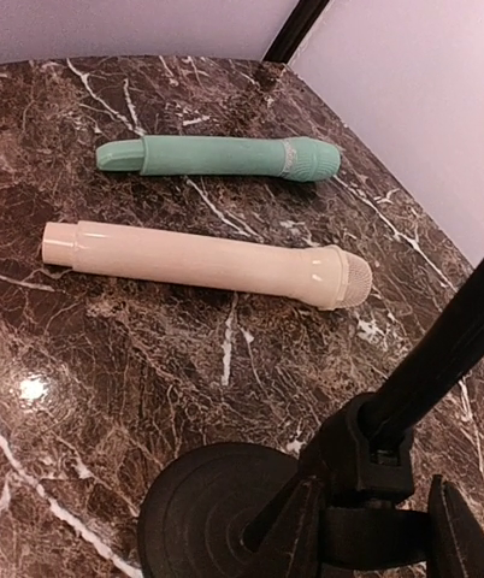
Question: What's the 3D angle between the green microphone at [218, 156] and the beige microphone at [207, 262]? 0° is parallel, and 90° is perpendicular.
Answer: 16°

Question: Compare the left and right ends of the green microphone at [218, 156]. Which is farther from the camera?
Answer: Right

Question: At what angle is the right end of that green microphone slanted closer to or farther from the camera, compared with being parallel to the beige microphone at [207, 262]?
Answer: 13° farther

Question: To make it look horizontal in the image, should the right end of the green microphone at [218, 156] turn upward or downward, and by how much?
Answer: Turn it 3° up

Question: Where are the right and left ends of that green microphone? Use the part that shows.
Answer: [339, 165] and [96, 154]

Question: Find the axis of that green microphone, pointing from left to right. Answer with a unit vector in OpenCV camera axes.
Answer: x=0.88, y=-0.12, z=0.45

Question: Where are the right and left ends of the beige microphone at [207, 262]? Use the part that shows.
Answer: [371, 284] and [42, 240]

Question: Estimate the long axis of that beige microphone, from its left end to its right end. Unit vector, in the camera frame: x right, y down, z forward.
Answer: x=0.95, y=0.11, z=0.30

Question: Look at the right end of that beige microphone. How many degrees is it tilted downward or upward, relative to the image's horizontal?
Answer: 8° down

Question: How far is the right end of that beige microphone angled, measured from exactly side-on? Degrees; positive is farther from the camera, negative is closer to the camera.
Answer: 14

